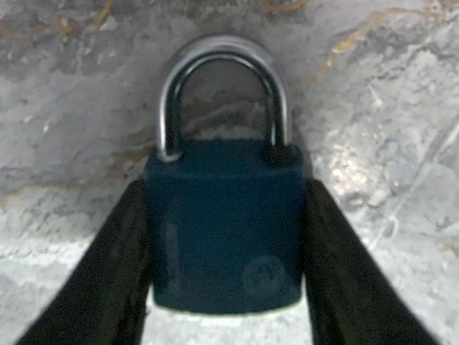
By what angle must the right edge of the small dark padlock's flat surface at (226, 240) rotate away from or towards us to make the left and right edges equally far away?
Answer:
Turn it 1° away from us
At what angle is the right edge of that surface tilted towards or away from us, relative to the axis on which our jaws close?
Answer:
1° towards us
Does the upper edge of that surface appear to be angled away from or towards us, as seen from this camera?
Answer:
Towards us
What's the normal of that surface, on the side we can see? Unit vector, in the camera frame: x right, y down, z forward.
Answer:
x=-0.01, y=0.52, z=-0.85
